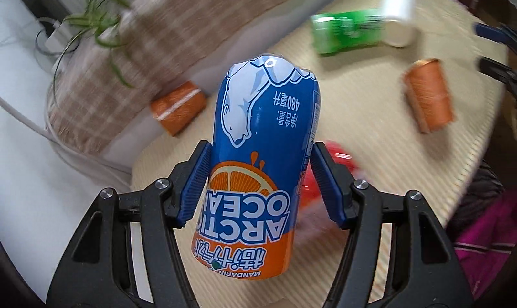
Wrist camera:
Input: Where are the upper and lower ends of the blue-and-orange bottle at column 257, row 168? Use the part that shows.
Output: column 277, row 55 and column 235, row 277
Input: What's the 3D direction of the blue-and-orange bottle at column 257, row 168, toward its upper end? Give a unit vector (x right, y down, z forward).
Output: [0.18, -0.98, 0.02]
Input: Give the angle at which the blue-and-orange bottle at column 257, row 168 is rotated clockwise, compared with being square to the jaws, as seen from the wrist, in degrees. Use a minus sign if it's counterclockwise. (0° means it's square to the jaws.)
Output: 12
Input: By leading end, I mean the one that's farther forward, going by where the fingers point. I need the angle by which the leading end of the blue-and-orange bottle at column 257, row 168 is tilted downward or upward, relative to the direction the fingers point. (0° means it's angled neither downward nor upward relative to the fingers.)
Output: Up by 57 deg
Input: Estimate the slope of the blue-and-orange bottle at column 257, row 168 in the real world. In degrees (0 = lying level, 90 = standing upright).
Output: 9 deg
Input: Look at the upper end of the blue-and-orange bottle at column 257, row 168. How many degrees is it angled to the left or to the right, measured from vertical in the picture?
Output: Right by 11 deg
